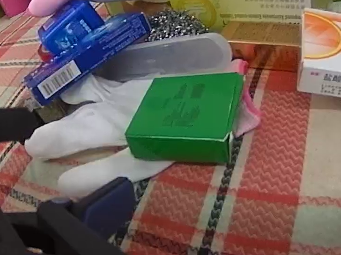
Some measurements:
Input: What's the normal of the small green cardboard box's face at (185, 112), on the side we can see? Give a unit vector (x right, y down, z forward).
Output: (-0.27, -0.70, -0.66)
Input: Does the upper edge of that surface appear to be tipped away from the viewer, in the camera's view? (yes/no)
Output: Yes.
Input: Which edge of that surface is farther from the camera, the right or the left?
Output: The left edge.
